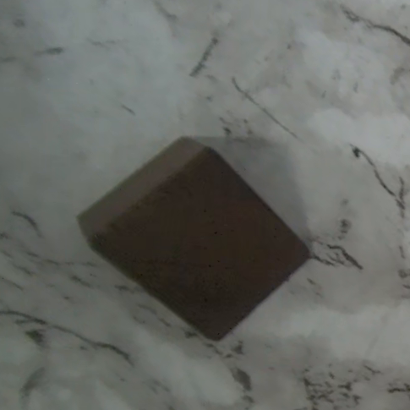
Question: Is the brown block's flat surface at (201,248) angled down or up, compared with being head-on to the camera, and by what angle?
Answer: down by 11 deg

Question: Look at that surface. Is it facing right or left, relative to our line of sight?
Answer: right

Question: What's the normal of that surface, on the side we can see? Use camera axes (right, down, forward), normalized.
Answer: [0.16, 0.14, -0.98]

